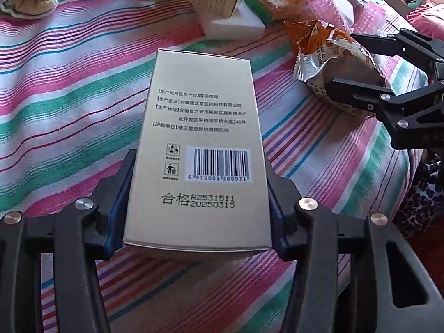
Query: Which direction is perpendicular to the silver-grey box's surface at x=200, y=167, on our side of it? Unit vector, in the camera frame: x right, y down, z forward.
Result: [0.18, -0.37, -0.91]
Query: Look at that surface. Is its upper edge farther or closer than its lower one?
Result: Farther.
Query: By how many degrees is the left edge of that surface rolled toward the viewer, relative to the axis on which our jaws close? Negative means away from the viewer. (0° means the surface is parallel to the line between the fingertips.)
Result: 4
